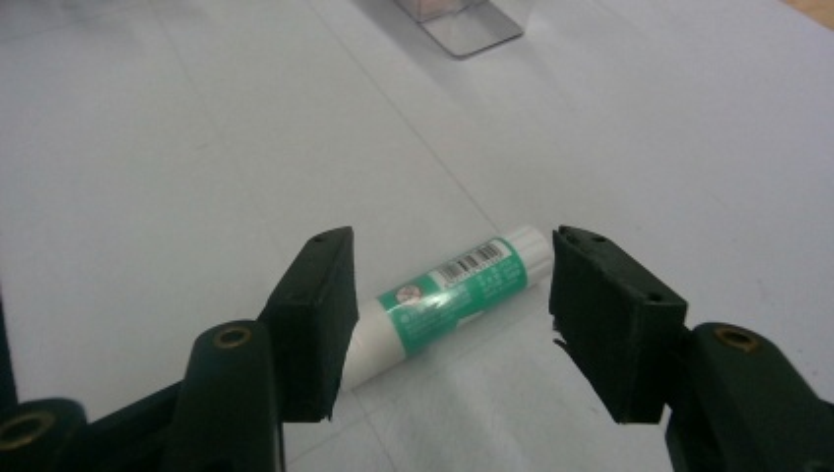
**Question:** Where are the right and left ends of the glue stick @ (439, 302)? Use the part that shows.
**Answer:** (545, 238) and (331, 367)

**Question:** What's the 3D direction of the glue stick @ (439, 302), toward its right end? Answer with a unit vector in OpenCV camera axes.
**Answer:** [0.85, -0.47, 0.23]

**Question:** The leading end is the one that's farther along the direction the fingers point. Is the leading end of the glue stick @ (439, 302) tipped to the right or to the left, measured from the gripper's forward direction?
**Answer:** Right.

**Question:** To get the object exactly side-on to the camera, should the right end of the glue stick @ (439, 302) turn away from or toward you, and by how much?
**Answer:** Turn it toward me by 12°.

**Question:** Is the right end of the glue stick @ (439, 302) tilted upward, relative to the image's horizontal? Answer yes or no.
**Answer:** Yes.

